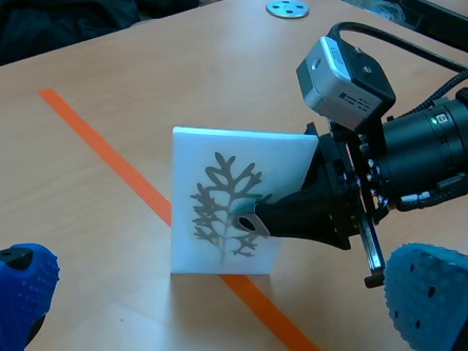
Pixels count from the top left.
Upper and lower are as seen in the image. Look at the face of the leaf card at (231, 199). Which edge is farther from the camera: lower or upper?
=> lower
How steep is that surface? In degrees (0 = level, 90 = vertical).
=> 87 deg
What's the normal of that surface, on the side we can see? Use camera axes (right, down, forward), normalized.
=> (0.07, 0.64, -0.76)
